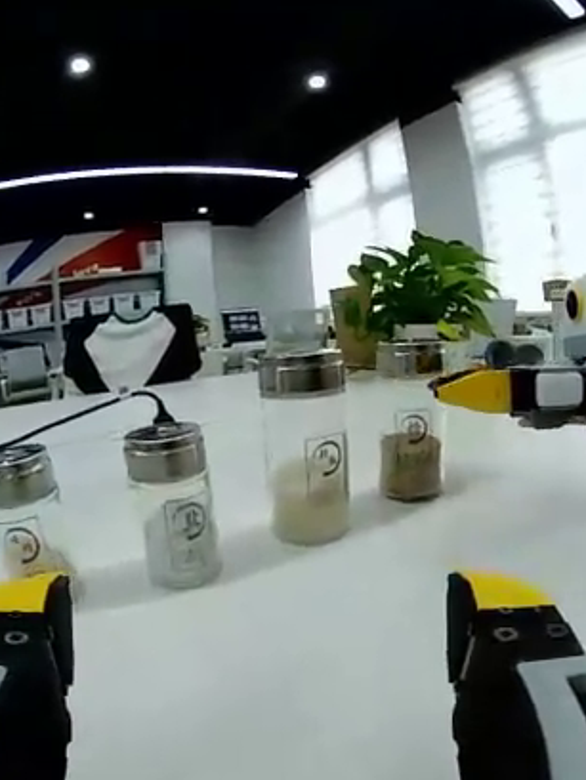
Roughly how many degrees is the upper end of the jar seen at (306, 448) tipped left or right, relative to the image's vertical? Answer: 4° left
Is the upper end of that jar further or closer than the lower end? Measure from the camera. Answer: closer
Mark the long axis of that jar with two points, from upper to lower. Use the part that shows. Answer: (298, 351) and (313, 544)
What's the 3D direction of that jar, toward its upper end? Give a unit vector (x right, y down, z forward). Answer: (-0.09, -0.99, -0.10)
